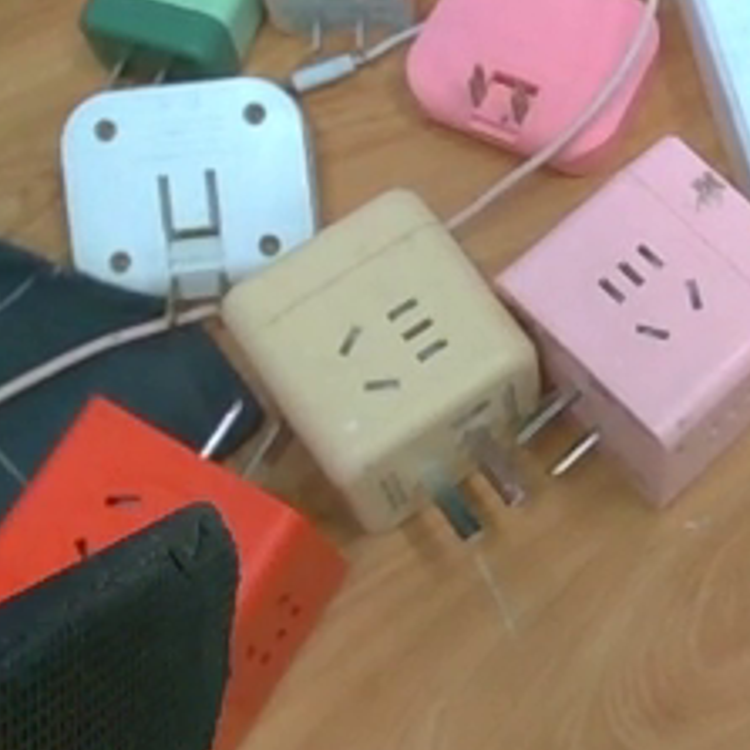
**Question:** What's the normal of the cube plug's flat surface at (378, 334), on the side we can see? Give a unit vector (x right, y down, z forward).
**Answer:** x=-0.15, y=-0.35, z=-0.92

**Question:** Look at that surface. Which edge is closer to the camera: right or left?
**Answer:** Right.

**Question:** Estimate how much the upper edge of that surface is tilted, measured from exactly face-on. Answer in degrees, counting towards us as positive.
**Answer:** -22

